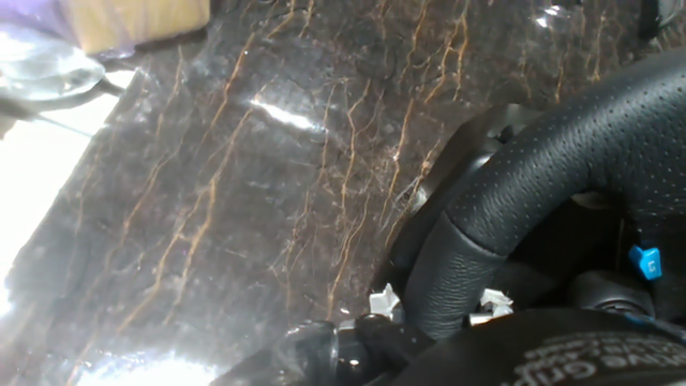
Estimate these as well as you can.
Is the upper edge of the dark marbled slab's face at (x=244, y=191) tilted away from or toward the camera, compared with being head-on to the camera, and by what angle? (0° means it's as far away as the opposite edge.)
away from the camera by 24 deg
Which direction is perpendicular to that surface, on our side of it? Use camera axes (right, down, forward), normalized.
[0.21, -0.40, -0.89]
